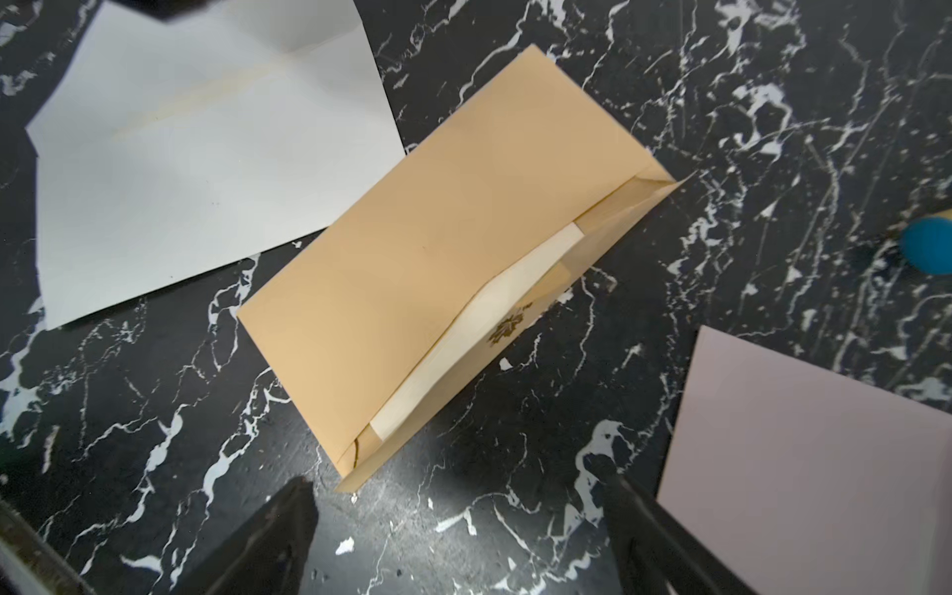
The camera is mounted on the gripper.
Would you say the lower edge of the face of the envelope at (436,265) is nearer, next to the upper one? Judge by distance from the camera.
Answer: yes
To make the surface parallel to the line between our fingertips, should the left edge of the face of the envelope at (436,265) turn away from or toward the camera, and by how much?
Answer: turn it 4 degrees toward the camera
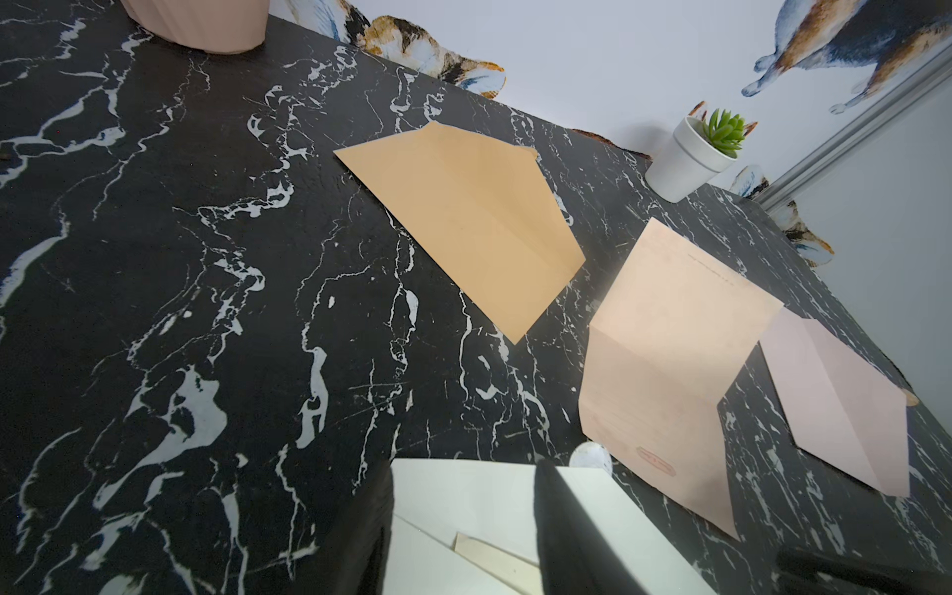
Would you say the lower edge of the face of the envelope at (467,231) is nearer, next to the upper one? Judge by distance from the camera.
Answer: yes
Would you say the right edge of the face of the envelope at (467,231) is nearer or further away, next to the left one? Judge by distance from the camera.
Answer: further away
